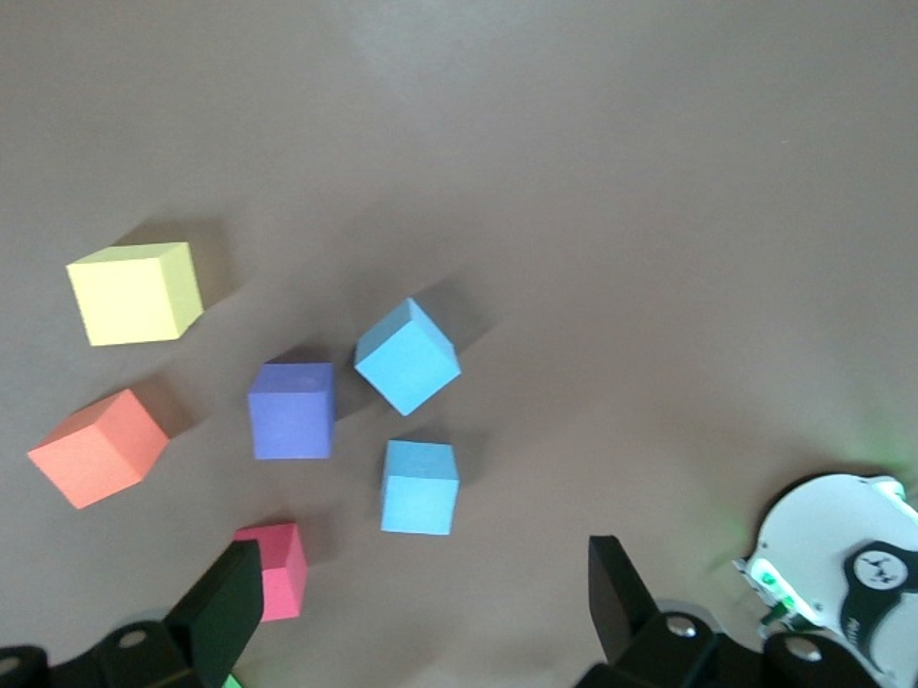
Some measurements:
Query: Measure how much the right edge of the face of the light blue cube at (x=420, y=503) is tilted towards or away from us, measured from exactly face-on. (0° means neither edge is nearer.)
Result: 2° away from us
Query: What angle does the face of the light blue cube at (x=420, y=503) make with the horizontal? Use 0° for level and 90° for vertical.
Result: 1°
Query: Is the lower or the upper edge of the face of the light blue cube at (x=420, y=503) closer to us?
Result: The upper edge
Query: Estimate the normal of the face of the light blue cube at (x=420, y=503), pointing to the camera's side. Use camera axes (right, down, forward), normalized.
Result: x=0.09, y=0.35, z=-0.93
